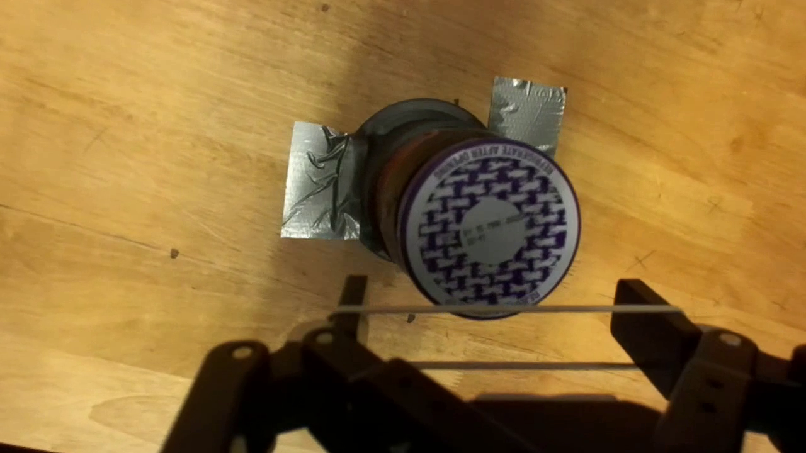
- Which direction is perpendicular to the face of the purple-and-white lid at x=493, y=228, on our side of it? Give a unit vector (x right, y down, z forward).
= (0.14, 0.19, -0.97)
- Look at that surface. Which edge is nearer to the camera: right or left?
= Left.
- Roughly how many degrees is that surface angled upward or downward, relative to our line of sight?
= Down by 12°.
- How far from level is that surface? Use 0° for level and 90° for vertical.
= 1°.
